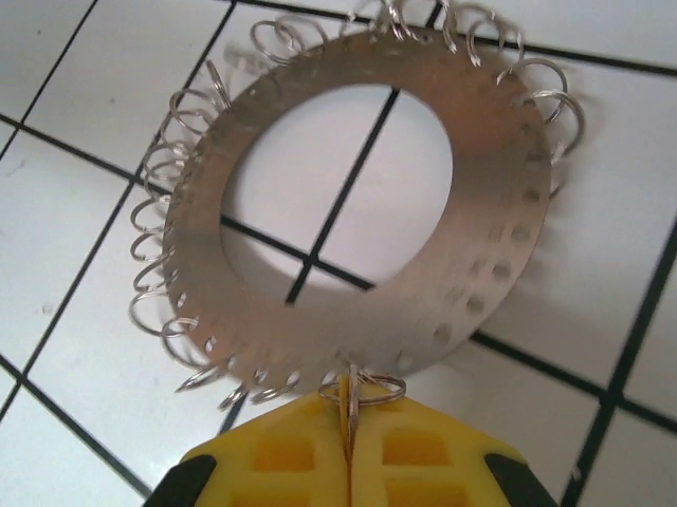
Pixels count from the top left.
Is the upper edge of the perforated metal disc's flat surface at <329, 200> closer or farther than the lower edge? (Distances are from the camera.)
farther

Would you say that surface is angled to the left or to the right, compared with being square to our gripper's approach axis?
to the left

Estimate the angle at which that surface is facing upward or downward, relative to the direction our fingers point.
42° upward

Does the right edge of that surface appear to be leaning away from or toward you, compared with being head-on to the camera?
toward me

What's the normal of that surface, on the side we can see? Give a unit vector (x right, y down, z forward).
(-0.31, -0.26, -0.91)

